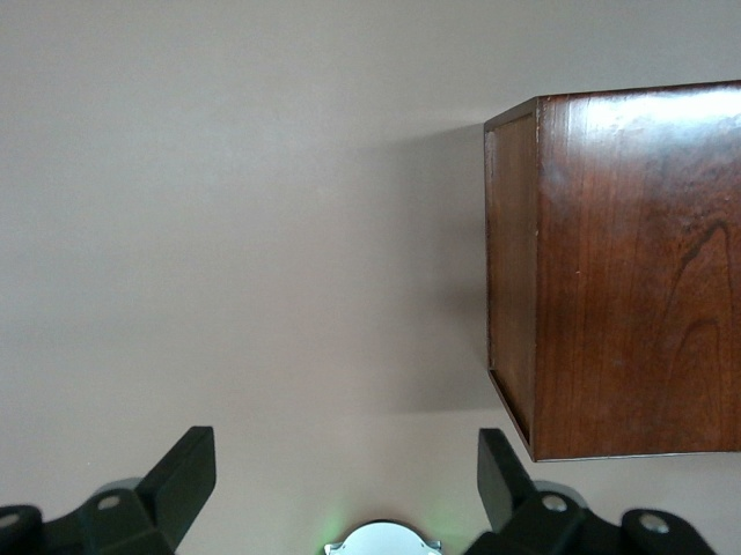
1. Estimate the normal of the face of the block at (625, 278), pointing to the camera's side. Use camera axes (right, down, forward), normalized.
(-0.04, 0.22, -0.97)
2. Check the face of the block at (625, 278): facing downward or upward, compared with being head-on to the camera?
Downward.
